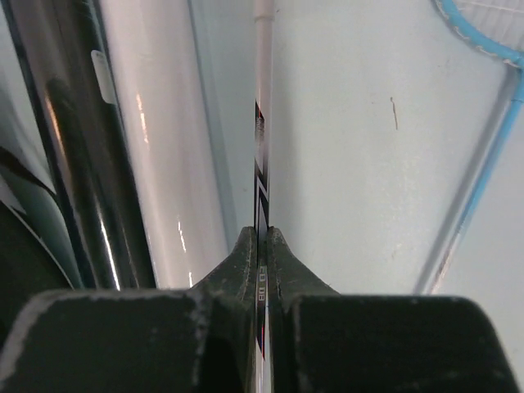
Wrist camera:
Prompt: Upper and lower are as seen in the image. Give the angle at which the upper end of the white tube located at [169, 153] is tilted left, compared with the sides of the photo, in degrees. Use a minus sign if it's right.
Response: 10

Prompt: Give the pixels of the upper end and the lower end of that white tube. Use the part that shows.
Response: [142, 0] and [194, 285]

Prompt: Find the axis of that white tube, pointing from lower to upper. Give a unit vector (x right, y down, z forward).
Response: (-0.14, -0.98, -0.14)

